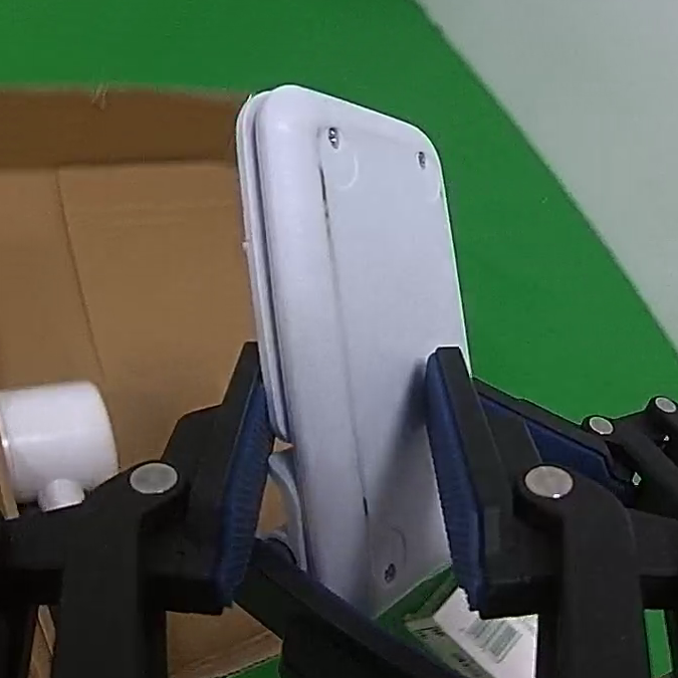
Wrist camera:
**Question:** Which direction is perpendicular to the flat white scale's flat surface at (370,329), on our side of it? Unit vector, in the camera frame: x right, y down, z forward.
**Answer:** x=0.74, y=-0.08, z=-0.66

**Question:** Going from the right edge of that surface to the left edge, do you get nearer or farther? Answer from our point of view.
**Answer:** Nearer

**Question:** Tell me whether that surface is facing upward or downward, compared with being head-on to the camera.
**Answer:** Up

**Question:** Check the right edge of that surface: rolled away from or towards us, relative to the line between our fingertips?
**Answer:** Away

